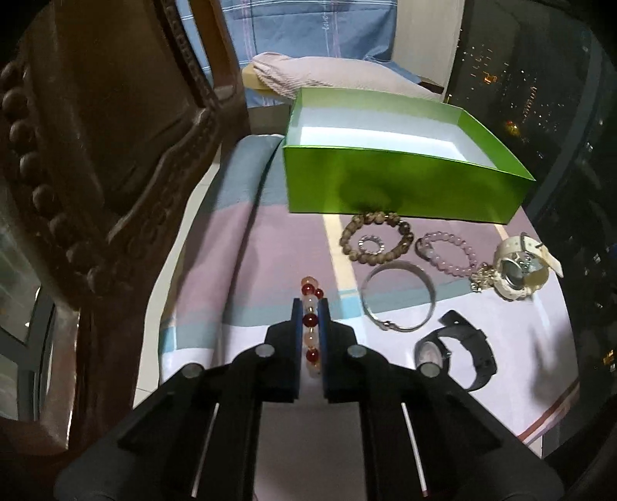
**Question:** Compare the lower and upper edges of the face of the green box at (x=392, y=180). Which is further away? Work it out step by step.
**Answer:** Normal (right, down, forward): x=-0.04, y=0.81, z=-0.59
Result: Lower

